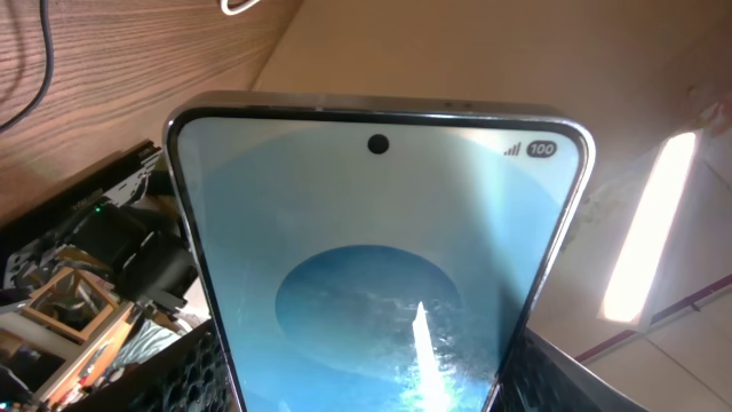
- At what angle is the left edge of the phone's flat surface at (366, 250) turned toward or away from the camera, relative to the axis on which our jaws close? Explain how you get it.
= Normal (right, down, forward): (-0.01, 0.50, -0.87)
Line between the fingertips: (1.00, 0.01, 0.00)
Result: 0 degrees
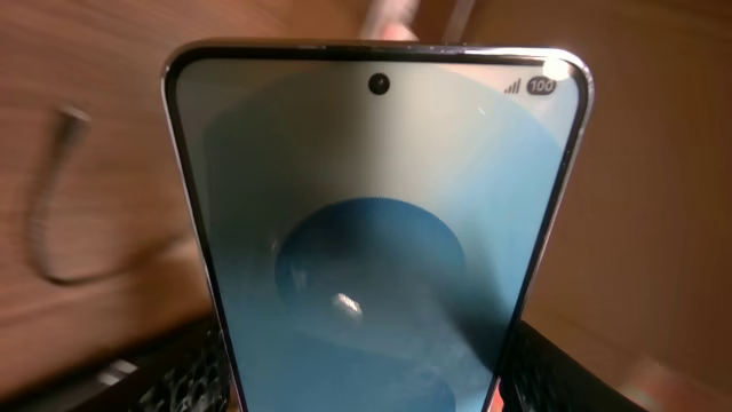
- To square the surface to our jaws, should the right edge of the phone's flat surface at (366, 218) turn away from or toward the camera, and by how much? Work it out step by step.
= Normal (right, down, forward): (0.00, 0.40, -0.92)
Line between the fingertips: (1.00, 0.01, 0.00)
Result: 0 degrees
